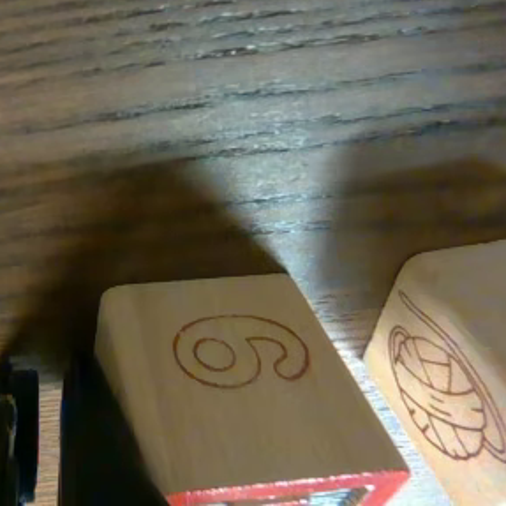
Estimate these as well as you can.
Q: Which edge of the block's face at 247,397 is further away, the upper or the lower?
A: upper
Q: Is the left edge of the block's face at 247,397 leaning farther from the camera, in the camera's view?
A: no
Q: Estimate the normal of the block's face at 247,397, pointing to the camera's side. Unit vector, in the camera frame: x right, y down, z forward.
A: x=0.20, y=-0.70, z=-0.68
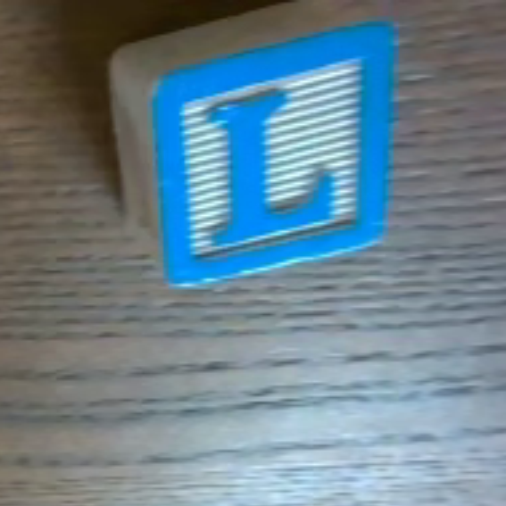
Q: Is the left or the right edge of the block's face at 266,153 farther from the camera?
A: right
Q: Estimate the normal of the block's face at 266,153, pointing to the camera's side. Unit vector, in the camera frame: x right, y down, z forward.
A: x=0.33, y=0.35, z=-0.88
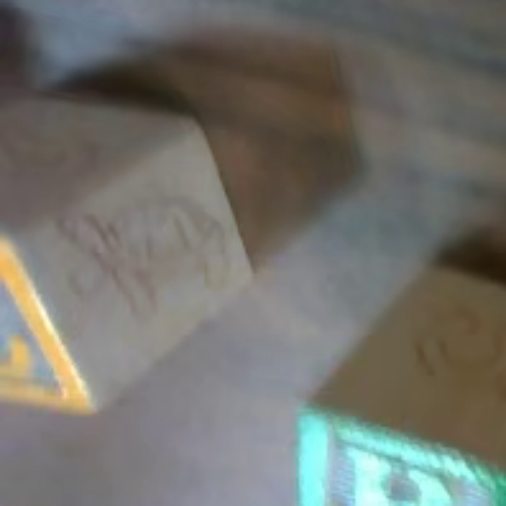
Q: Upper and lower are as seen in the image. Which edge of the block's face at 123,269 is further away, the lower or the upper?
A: lower
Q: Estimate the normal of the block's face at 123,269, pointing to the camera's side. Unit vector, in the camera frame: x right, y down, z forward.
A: x=0.78, y=0.16, z=-0.60
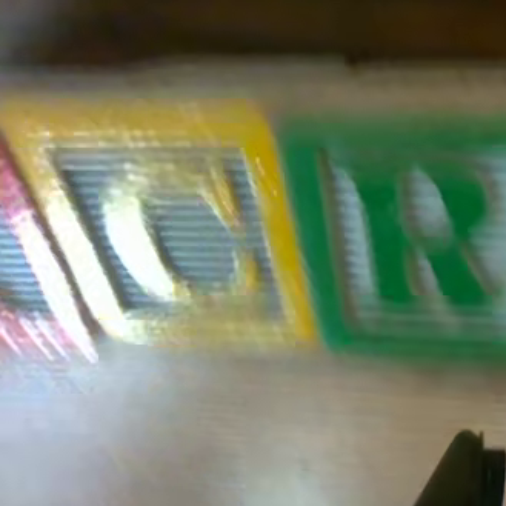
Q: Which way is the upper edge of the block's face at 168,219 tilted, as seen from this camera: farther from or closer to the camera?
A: closer
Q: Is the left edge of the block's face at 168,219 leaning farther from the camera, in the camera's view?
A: yes
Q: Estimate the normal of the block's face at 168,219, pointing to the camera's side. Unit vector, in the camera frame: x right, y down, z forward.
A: x=-0.45, y=0.45, z=-0.77
